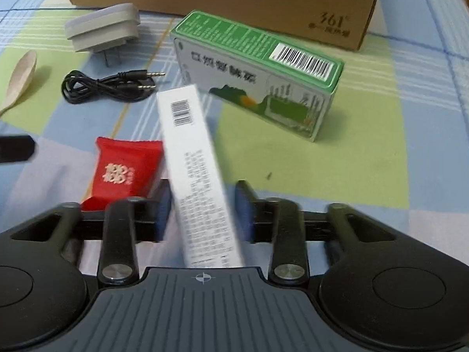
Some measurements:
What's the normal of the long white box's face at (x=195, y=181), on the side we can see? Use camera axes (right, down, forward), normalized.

[-0.03, -0.36, -0.93]

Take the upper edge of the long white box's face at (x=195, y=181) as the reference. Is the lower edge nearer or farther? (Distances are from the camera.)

Nearer

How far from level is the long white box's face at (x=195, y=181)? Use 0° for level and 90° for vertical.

1°

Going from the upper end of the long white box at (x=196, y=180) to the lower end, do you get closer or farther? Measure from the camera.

Closer

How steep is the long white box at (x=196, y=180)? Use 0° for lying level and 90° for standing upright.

1°

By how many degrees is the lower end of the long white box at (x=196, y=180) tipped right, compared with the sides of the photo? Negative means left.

13

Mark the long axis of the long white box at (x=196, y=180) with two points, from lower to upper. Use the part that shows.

(x=217, y=272) and (x=176, y=87)

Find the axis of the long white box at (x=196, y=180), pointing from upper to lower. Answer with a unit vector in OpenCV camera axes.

[0.26, 0.90, -0.36]

